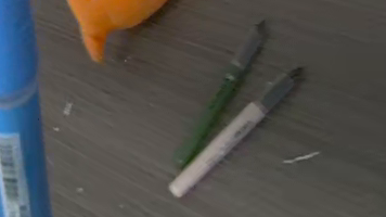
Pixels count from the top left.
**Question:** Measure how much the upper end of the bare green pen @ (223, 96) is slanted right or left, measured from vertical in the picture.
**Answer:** 30° right

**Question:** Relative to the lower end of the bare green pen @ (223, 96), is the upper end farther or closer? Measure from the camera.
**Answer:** Farther

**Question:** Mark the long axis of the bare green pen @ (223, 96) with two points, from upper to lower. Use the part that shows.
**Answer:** (265, 22) and (180, 170)

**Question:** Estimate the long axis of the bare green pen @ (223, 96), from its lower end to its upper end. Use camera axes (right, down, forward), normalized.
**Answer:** x=0.53, y=-0.80, z=0.26

